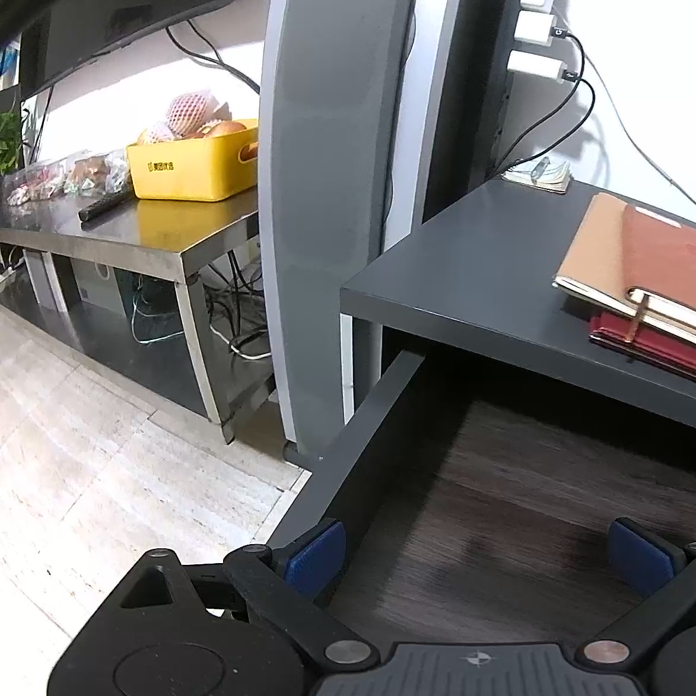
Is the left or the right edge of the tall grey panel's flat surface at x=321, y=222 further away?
left
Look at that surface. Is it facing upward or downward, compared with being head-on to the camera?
down
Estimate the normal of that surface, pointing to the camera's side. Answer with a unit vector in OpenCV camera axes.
[-0.51, 0.51, -0.70]
